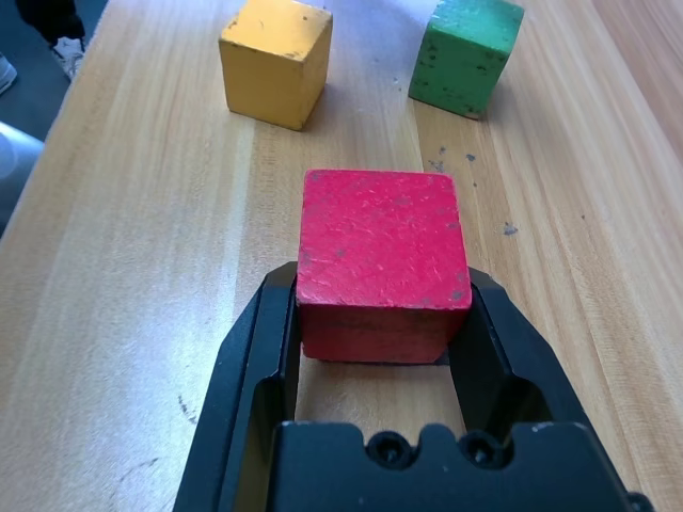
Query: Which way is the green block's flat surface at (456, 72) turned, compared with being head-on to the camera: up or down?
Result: down
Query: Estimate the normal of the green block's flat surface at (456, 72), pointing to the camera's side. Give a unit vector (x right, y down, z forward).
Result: x=-0.36, y=0.81, z=-0.46
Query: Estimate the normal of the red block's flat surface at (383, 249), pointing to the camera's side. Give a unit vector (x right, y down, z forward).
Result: x=0.04, y=-0.52, z=-0.85
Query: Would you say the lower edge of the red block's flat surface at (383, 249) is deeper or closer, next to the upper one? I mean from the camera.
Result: closer
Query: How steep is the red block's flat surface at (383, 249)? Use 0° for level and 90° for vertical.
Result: 3 degrees
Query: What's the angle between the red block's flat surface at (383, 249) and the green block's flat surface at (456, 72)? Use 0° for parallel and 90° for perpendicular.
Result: 88 degrees
